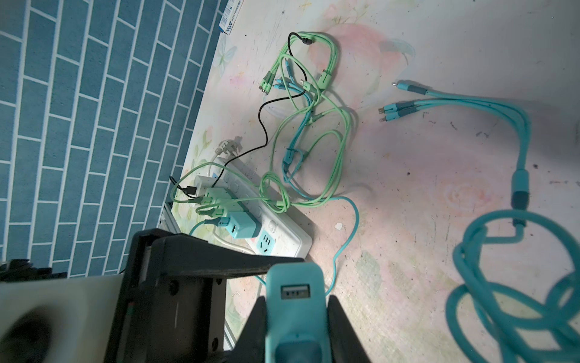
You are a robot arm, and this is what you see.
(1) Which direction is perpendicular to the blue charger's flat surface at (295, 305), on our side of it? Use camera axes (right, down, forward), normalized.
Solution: [-0.02, -0.41, -0.91]
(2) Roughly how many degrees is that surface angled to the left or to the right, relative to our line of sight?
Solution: 0 degrees
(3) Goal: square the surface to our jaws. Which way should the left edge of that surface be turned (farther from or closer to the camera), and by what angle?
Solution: 0 degrees
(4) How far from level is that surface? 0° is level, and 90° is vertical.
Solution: 43 degrees
